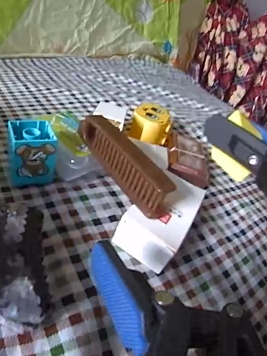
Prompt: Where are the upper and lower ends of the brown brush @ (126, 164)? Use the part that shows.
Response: (83, 119) and (167, 211)

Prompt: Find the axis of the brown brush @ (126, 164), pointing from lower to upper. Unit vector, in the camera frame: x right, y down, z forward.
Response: (-0.58, -0.63, 0.52)

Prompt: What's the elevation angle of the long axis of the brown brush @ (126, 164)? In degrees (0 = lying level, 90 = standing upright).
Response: 1 deg

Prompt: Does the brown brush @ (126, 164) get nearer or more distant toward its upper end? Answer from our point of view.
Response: more distant

